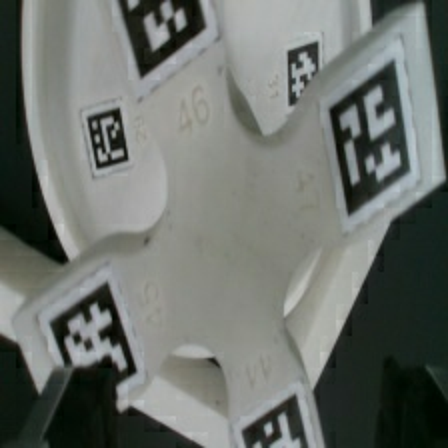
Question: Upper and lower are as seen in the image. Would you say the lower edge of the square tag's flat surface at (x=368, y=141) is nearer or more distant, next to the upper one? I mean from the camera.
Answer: More distant

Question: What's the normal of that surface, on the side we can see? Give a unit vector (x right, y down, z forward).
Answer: x=0.06, y=0.31, z=-0.95

